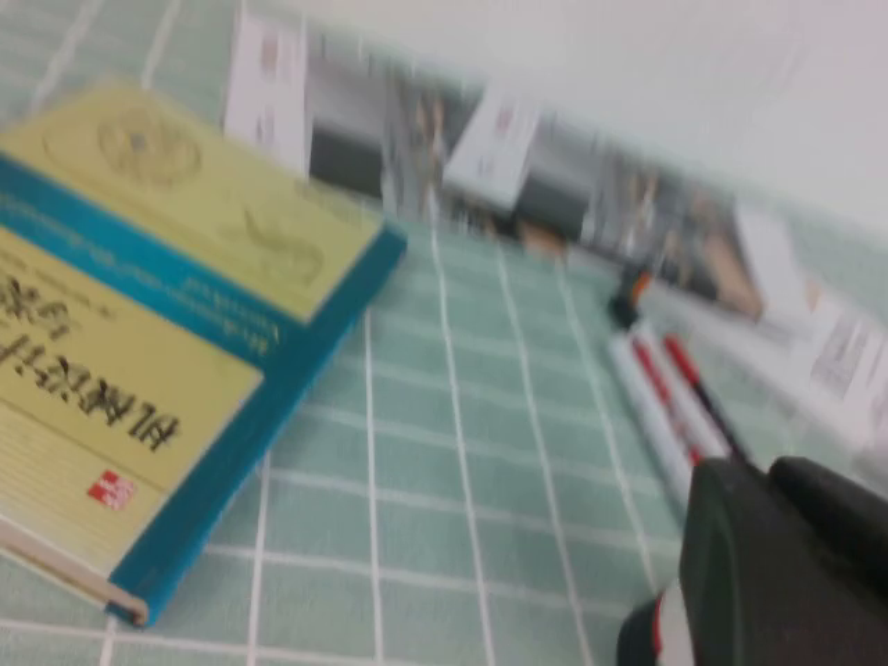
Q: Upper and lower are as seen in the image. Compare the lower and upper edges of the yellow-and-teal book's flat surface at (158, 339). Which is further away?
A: The upper edge.
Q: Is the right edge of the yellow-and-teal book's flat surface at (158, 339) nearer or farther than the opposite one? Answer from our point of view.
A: Farther.
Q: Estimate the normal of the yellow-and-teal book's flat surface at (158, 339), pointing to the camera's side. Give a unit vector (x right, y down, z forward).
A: x=0.41, y=-0.68, z=-0.61
